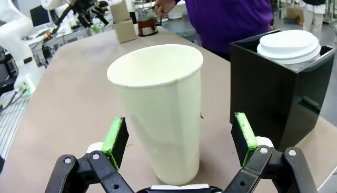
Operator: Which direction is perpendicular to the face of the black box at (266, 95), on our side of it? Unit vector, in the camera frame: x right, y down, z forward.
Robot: (-0.91, 0.35, -0.24)
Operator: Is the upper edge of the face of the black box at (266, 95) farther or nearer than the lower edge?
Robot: nearer
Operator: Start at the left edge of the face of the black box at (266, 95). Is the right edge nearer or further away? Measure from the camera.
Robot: nearer
